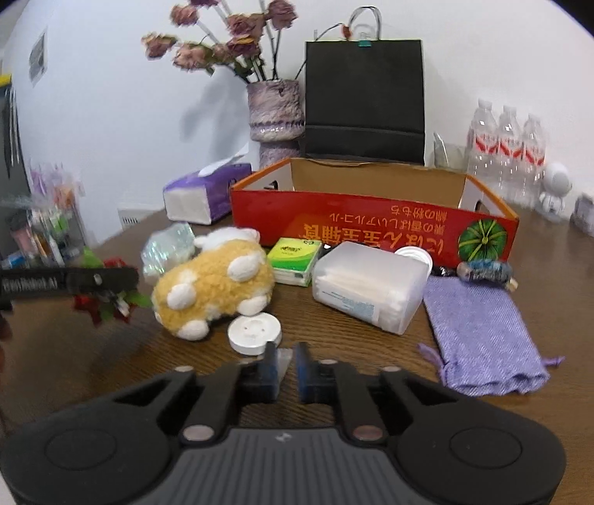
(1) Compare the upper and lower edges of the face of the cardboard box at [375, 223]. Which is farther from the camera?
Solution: Lower
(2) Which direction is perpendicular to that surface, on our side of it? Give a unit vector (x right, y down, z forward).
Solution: [-0.27, 0.49, -0.83]
